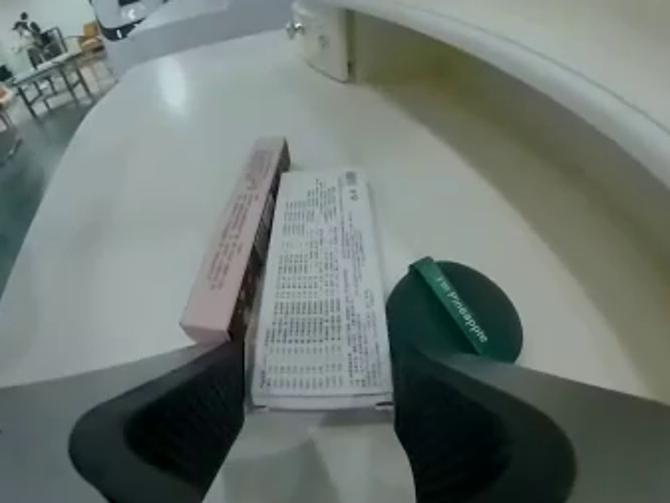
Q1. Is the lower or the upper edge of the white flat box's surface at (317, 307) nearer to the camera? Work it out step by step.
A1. Normal (right, down, forward): x=-0.03, y=-0.56, z=-0.82
Result: the lower edge

